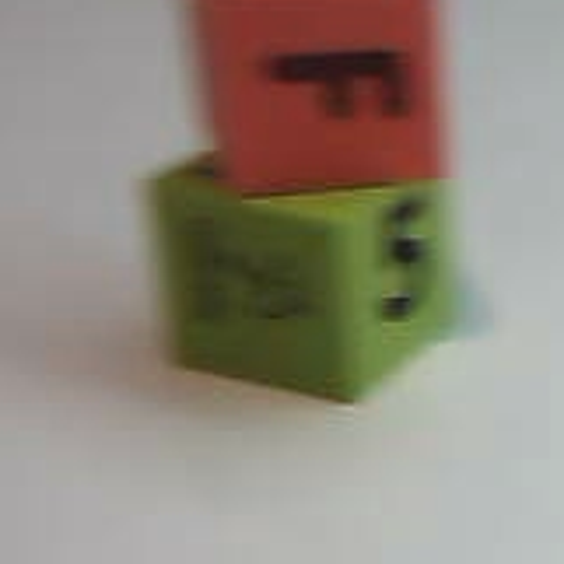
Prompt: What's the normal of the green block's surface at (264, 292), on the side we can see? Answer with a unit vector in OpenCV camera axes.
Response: x=-0.51, y=0.40, z=-0.76

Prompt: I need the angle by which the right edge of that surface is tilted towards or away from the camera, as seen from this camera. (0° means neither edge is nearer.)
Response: Towards the camera by 34°.

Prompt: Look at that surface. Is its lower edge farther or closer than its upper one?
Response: Farther.

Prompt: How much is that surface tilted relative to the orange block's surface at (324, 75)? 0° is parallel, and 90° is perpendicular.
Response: 44°.

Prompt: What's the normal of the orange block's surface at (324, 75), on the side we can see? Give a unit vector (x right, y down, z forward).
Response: x=0.23, y=0.44, z=-0.87

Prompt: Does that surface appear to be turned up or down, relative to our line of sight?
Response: Down.

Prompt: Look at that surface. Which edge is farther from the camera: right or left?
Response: The right edge.

